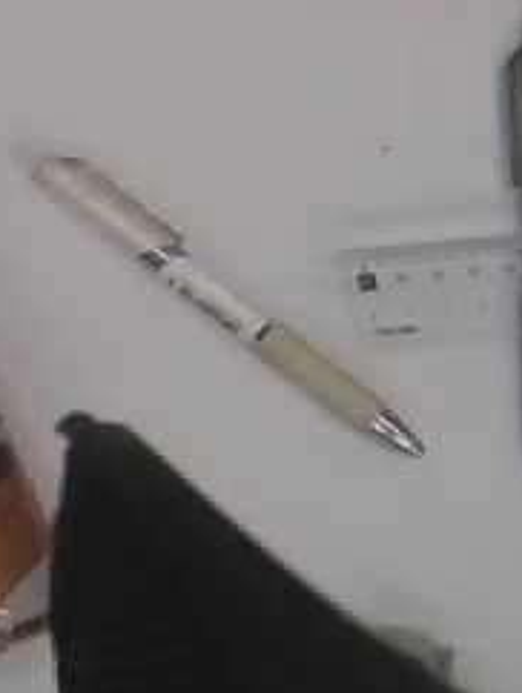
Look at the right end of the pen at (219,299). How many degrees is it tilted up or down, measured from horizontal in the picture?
down by 39°
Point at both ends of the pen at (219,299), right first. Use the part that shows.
(418,459) and (41,155)
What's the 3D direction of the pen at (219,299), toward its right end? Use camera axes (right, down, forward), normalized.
x=0.76, y=0.65, z=0.01
